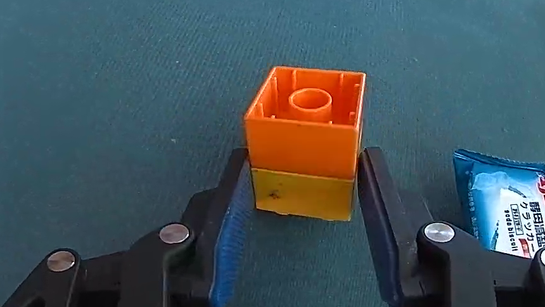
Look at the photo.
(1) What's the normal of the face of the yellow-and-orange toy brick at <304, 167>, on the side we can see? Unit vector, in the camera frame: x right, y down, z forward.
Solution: [-0.20, 0.55, -0.81]
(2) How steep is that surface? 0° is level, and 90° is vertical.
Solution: 63 deg
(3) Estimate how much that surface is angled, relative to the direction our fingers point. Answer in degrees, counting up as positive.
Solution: -5
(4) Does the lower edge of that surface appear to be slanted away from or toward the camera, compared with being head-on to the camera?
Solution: away
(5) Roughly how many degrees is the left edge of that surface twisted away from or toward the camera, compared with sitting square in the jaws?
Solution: away by 7 deg
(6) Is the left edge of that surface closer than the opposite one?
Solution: no
